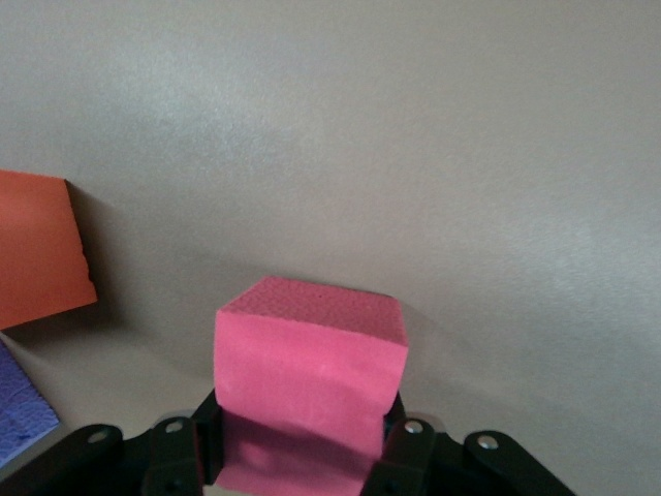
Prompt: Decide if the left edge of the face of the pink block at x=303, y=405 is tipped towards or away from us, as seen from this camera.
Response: away

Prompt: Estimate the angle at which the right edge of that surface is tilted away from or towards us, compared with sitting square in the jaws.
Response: towards by 4°

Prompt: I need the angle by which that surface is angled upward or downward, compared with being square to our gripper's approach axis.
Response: down by 1°

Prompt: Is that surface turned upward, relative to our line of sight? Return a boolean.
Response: false

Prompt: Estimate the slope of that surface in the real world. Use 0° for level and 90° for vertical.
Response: 2°

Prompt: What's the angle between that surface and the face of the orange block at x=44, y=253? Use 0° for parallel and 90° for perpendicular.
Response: 87°

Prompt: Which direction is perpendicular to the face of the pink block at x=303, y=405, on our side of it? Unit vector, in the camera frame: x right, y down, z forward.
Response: x=-0.08, y=0.09, z=-0.99

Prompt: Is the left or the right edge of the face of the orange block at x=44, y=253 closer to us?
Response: left

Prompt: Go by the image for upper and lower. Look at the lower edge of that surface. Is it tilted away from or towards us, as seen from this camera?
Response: towards

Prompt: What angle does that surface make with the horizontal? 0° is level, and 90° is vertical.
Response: 88°

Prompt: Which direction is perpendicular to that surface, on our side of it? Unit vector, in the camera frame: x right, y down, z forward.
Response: x=0.96, y=-0.22, z=-0.16

